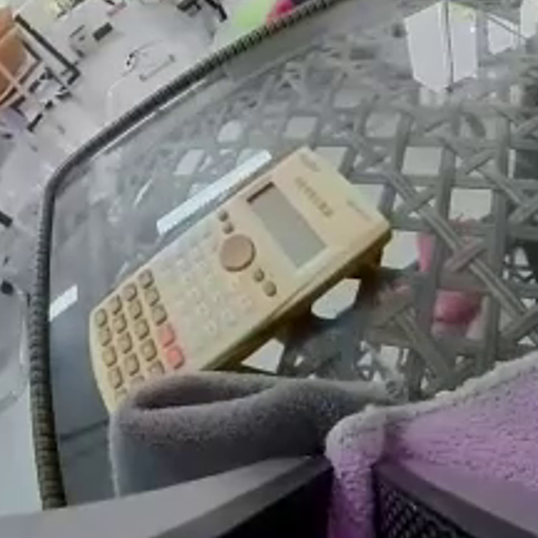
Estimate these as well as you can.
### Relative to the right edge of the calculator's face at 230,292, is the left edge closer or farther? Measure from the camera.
Farther

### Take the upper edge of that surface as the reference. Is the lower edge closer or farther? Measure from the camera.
Closer

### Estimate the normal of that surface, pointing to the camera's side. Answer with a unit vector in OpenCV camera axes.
[-0.43, -0.47, -0.77]

